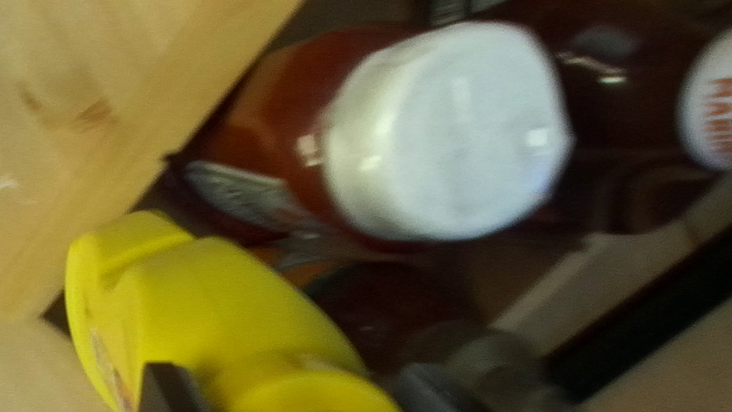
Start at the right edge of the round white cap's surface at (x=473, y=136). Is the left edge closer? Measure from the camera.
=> yes
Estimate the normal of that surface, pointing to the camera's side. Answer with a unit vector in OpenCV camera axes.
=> (0.45, -0.03, -0.89)
